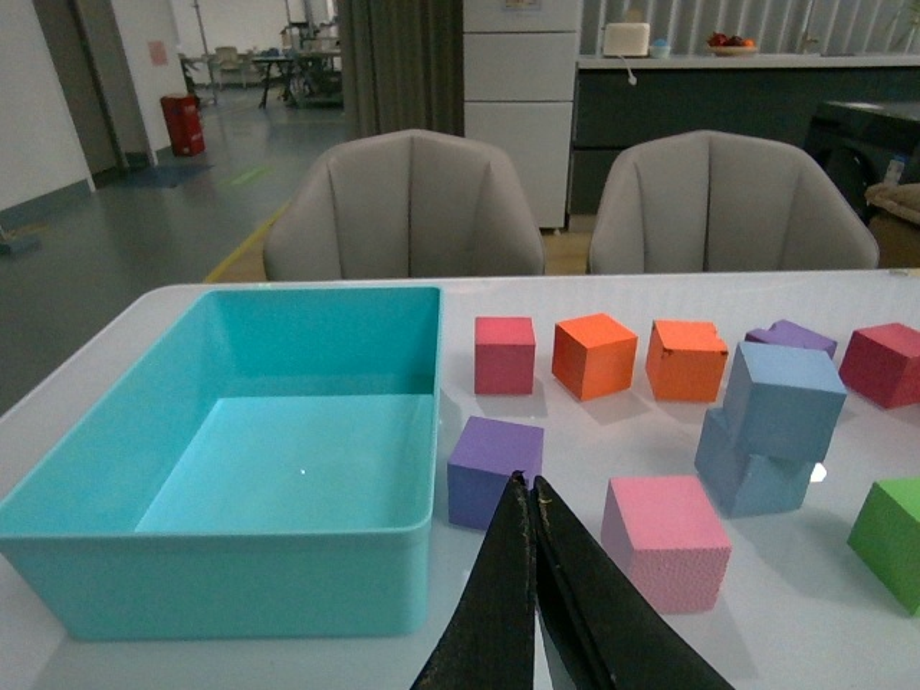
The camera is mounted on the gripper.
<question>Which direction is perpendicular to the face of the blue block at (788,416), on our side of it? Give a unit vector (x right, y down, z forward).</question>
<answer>x=-0.25, y=0.48, z=-0.84</answer>
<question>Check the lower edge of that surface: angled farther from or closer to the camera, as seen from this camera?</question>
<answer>farther</answer>
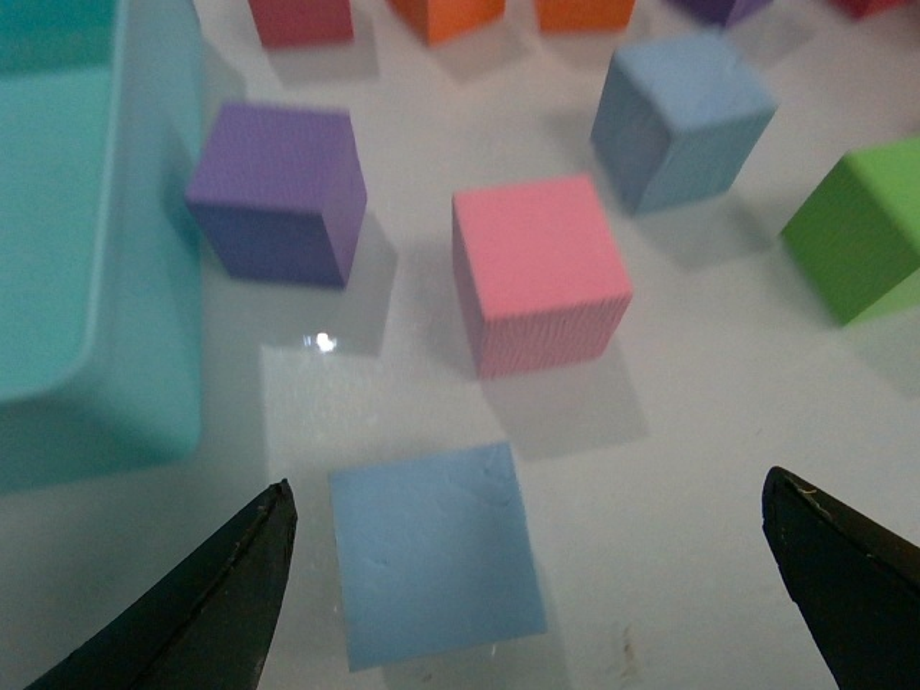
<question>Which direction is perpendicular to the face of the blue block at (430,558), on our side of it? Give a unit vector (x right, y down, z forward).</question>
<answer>x=0.02, y=-0.45, z=-0.89</answer>
